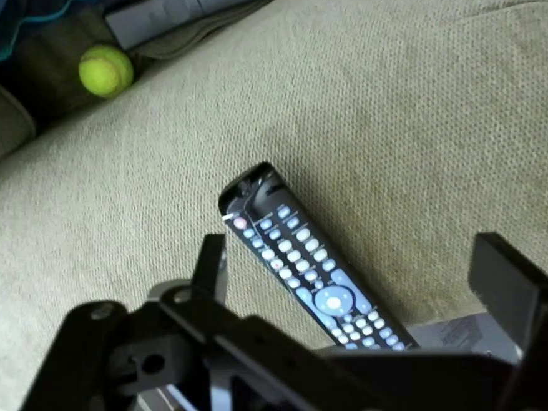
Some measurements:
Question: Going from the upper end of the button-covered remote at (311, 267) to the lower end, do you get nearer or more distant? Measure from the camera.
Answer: more distant

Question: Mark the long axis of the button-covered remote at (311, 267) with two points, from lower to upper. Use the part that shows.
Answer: (396, 364) and (234, 180)

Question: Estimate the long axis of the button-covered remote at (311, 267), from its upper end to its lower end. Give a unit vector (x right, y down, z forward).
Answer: (0.62, 0.72, 0.32)

